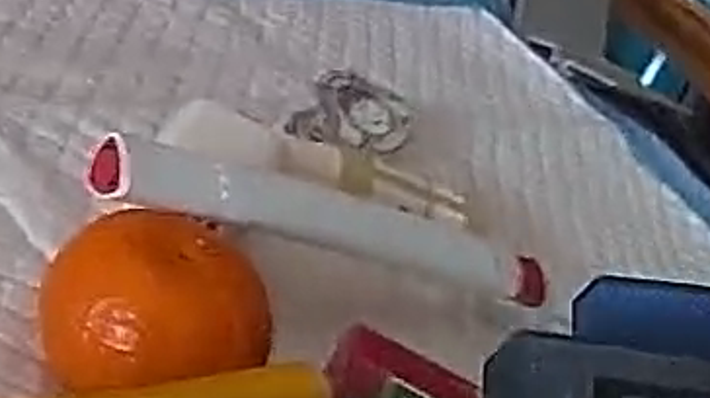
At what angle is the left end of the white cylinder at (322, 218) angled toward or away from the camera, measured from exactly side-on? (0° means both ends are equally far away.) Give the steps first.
Ends: left (91, 162); right (548, 287)
Axis, right to left (right, down, forward): [-0.67, -0.18, -0.72]
Result: toward the camera by 47°
